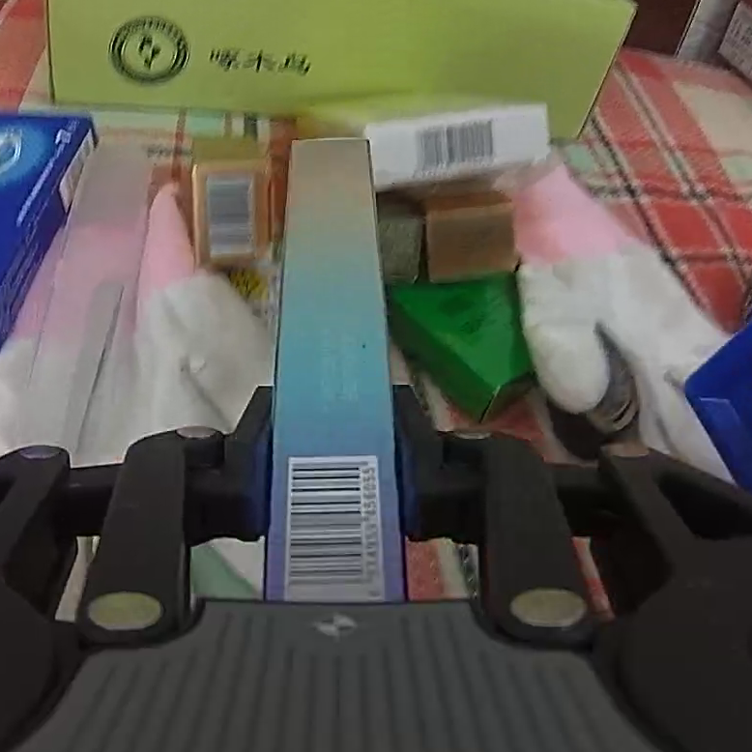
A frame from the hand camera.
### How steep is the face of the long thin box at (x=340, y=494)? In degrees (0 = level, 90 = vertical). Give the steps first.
Normal (right, down, forward): [0.02, -0.73, -0.68]
Up: [0.23, -0.57, -0.79]
Result: 17°

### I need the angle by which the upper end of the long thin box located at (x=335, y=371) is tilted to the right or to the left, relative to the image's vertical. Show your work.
Ends: upper (x=329, y=139); lower (x=341, y=602)
Result: 1° left

